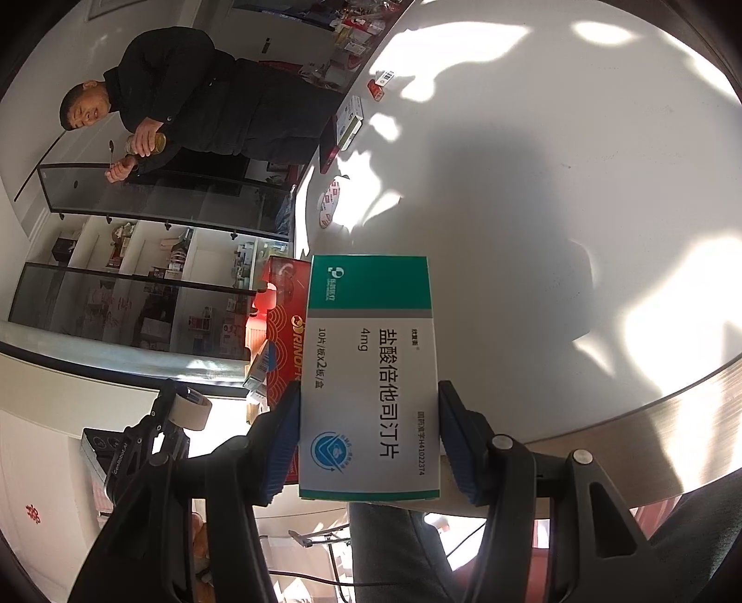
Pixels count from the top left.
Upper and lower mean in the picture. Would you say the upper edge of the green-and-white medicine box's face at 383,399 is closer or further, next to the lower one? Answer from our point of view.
Further
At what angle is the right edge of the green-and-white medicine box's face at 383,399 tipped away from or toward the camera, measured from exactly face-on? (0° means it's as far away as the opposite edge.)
Away from the camera by 4°
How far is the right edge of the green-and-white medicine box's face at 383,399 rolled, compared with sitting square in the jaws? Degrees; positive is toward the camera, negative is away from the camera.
-1
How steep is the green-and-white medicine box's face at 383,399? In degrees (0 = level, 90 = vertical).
62°
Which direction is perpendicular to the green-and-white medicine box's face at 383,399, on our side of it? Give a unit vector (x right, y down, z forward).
[0.03, -0.48, -0.88]
